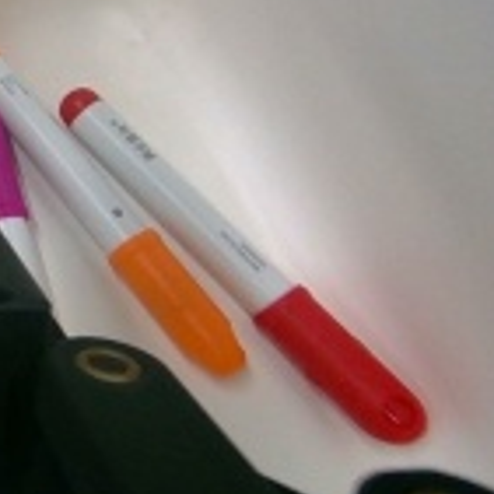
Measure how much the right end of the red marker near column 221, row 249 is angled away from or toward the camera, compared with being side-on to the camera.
Toward by 3 degrees

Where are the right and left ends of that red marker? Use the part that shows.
column 415, row 440 and column 67, row 96

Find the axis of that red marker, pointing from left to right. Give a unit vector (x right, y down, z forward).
(0.66, 0.75, -0.03)

